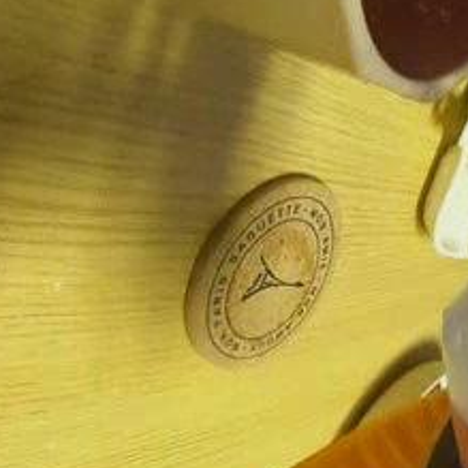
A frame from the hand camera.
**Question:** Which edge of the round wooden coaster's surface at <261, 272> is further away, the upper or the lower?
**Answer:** The lower edge

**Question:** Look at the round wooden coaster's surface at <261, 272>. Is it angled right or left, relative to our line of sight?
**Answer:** Right

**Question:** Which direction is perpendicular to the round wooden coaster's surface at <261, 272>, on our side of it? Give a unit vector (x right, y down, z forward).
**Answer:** [0.69, 0.31, -0.65]

